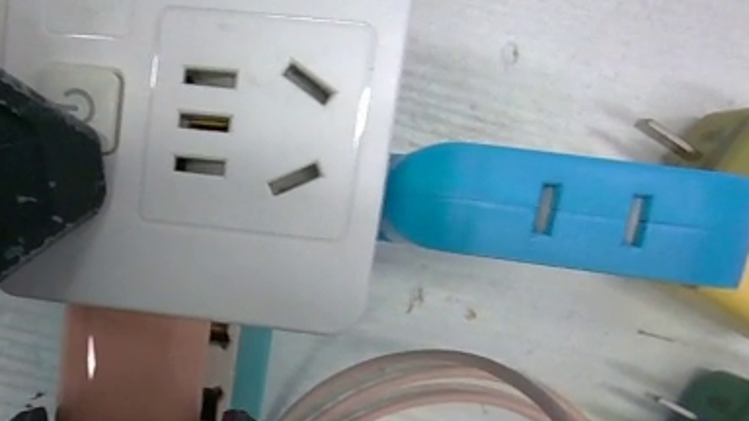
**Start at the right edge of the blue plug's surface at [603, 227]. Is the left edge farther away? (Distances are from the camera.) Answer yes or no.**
no

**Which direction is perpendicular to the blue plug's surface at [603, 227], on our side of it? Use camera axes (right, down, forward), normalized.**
[0.21, 0.01, -0.98]

